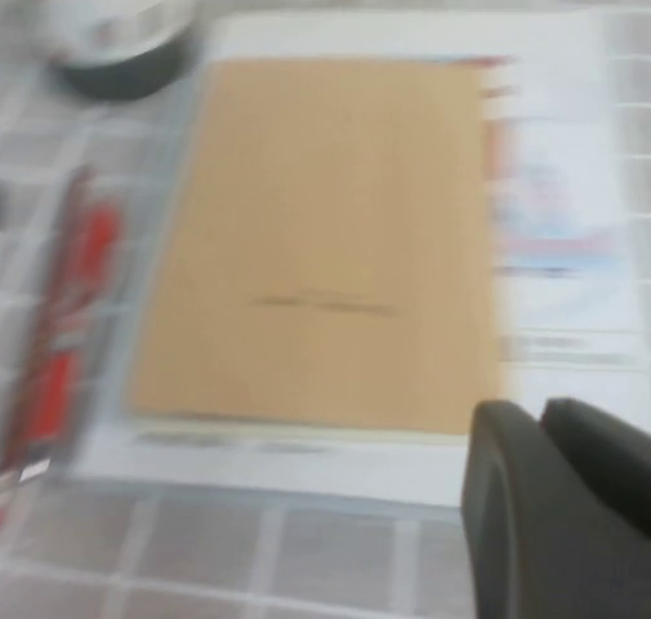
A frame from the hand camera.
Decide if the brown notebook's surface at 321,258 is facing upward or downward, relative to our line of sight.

Up.

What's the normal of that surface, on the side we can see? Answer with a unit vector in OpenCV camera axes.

[0.12, -0.60, -0.79]

